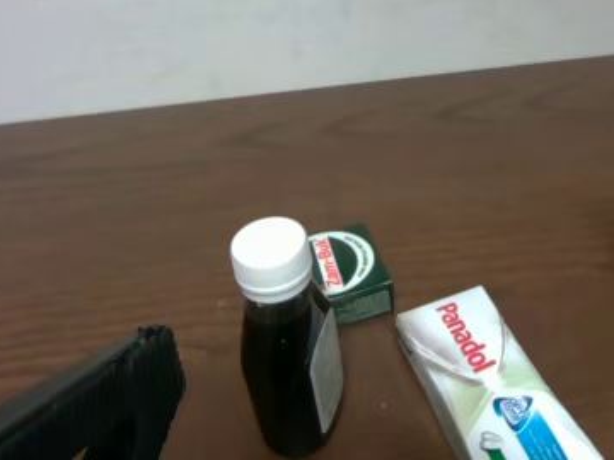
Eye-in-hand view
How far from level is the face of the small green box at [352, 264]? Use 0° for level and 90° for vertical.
3°.
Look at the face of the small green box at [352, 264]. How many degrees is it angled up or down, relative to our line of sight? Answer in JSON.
{"direction": "up", "degrees": 46}
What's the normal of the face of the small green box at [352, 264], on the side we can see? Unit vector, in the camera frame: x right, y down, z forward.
(-0.12, -0.76, -0.63)
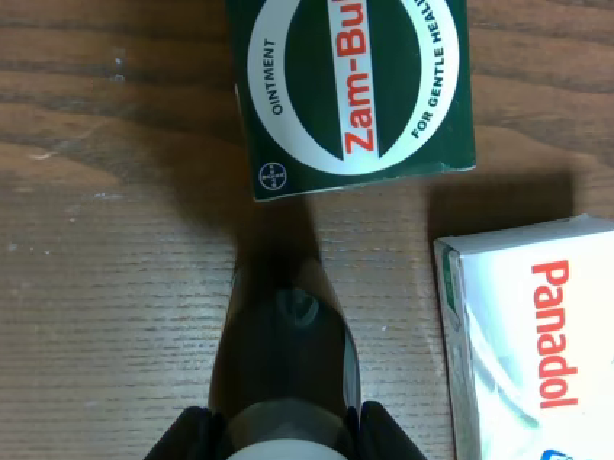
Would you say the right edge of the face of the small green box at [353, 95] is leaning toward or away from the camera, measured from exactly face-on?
Away.
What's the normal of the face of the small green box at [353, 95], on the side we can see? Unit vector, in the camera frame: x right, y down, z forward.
(0.11, 0.21, -0.97)
